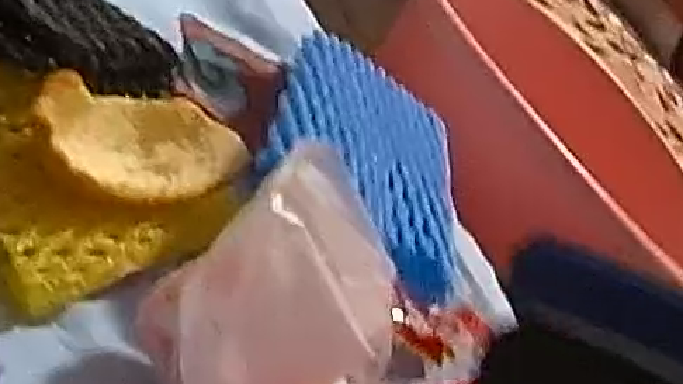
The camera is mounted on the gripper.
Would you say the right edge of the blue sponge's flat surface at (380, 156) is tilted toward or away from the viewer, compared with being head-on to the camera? Away.
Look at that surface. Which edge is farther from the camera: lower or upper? Upper.
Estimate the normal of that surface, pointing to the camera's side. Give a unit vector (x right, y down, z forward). (0.59, -0.68, -0.44)
